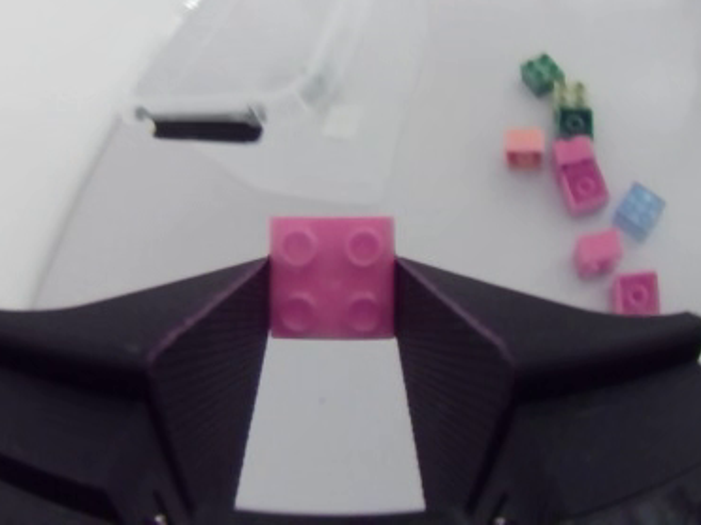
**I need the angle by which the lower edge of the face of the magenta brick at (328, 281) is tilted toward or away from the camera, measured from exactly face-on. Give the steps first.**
Normal (right, down, forward): (0.02, 0.01, -1.00)
Result: 3 degrees away

